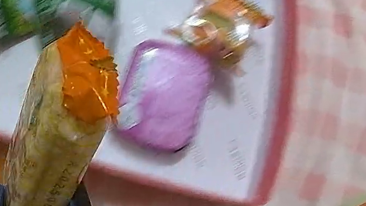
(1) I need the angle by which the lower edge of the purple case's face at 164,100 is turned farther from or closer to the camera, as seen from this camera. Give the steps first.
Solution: Normal (right, down, forward): (0.15, -0.20, -0.97)
Result: Closer by 12 degrees.
